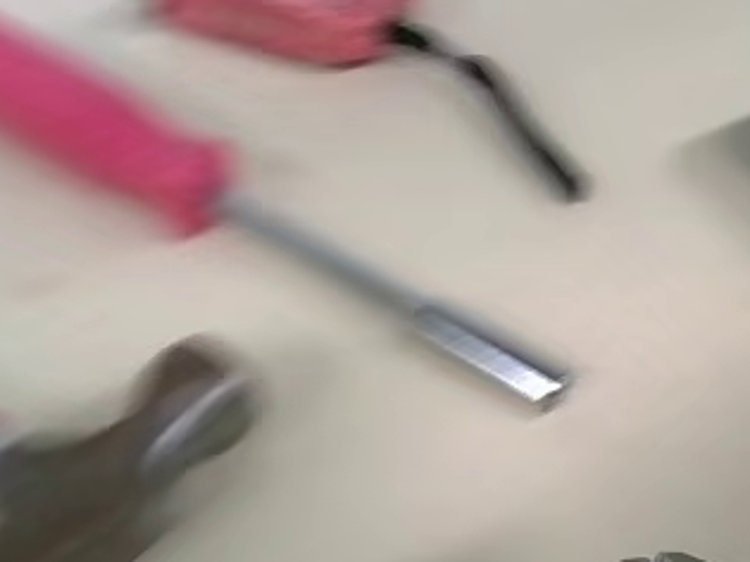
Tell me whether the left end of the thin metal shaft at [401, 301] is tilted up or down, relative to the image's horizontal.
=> up
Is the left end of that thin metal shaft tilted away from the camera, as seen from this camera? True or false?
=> true
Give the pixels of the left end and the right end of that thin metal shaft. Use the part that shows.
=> [223, 197] and [563, 396]
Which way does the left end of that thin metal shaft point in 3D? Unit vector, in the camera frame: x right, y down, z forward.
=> (-0.75, -0.43, 0.51)
